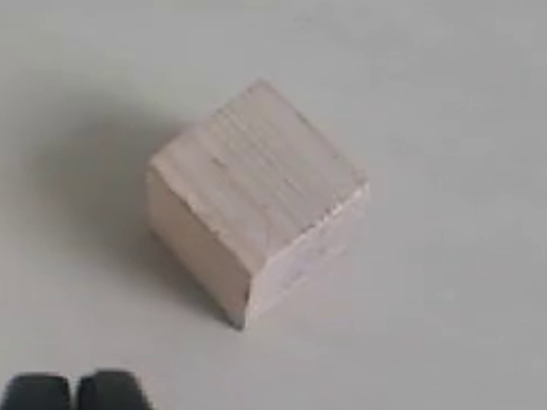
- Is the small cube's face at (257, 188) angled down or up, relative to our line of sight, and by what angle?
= up by 27 degrees
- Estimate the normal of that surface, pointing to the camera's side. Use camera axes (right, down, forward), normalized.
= x=0.05, y=-0.45, z=-0.89
